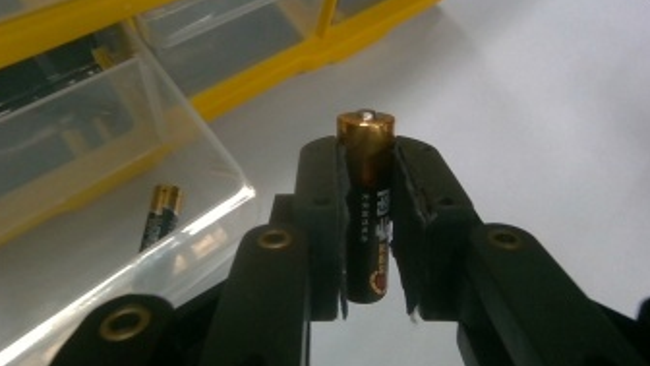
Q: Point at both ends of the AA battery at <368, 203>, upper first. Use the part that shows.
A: <368, 109> and <368, 303>
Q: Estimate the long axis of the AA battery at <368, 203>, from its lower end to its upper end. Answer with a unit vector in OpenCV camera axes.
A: (-0.03, -0.93, -0.38)
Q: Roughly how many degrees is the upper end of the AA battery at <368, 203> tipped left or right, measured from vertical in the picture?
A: 0 degrees
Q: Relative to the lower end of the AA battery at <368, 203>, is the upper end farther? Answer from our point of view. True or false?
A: false
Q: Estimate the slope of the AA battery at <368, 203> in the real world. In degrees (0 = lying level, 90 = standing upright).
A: 43 degrees
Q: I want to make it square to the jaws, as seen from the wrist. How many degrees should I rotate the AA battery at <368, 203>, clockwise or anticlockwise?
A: turn it 2 degrees clockwise
